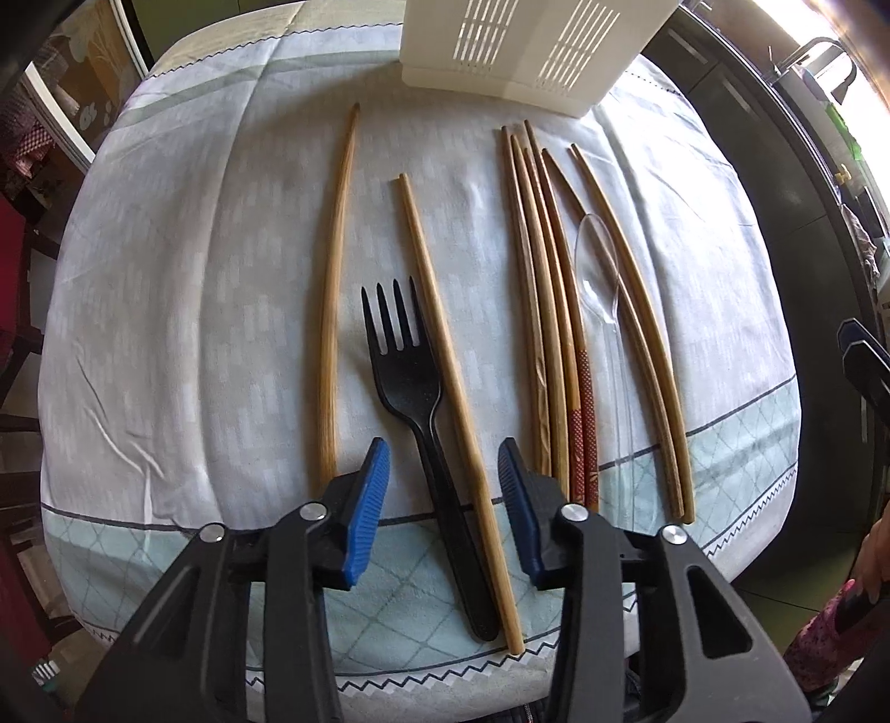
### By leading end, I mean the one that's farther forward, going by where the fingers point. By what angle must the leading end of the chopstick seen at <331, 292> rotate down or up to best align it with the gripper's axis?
turn it down by 68°

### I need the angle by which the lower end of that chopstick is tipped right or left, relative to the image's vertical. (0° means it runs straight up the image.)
left by 4°

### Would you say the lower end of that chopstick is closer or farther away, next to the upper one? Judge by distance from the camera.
closer

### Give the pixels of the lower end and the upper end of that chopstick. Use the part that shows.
<330, 485> and <358, 103>

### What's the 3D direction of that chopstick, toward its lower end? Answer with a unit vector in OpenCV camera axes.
[0.02, 0.99, -0.13]

